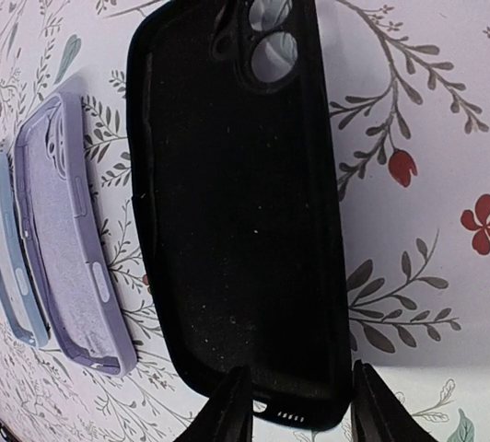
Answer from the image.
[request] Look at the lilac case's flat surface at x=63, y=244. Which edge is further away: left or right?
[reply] Left.
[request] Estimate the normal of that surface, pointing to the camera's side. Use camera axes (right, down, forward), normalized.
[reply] (-0.46, 0.16, -0.88)
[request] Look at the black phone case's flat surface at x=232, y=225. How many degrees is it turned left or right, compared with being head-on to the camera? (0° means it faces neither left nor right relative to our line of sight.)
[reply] 32 degrees left.
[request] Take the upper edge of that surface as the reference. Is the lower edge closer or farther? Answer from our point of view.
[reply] Farther.
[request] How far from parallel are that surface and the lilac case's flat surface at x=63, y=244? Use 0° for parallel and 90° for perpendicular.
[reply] 3 degrees.
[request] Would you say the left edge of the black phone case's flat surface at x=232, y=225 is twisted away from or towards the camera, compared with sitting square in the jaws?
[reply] Away.
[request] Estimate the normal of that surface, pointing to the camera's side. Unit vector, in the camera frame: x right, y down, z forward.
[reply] (-0.49, 0.16, -0.85)
